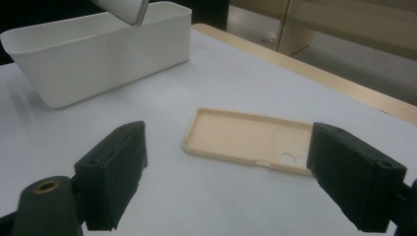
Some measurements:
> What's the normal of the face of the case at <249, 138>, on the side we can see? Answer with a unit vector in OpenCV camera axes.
x=0.00, y=-0.74, z=-0.68
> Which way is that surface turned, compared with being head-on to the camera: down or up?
up
